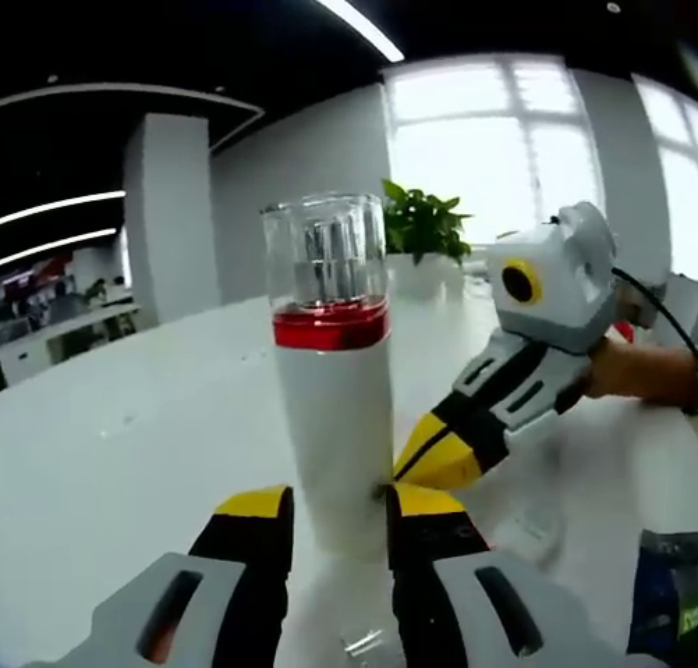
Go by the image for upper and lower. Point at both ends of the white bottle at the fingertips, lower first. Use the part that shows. [349, 561] and [324, 195]
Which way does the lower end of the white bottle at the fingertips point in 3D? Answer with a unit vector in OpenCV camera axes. x=0.05, y=0.96, z=0.27
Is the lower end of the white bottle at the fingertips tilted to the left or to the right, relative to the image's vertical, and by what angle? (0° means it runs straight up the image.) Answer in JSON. {"direction": "right", "degrees": 4}
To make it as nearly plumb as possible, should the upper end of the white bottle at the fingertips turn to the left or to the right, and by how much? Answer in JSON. {"turn": "left", "degrees": 1}
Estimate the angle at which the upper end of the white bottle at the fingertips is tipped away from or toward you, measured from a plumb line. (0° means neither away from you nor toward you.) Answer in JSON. {"direction": "none", "degrees": 0}
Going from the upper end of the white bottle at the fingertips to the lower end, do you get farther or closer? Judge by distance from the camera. Farther
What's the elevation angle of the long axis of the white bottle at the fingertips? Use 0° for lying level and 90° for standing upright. 89°
